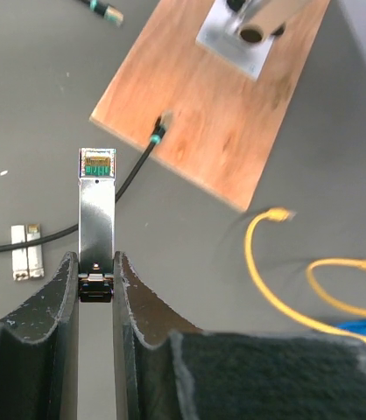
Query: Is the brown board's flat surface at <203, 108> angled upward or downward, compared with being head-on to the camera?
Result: upward
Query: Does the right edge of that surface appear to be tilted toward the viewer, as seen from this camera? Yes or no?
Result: no
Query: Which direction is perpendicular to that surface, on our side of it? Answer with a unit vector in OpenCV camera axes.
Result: [0.43, -0.18, -0.88]
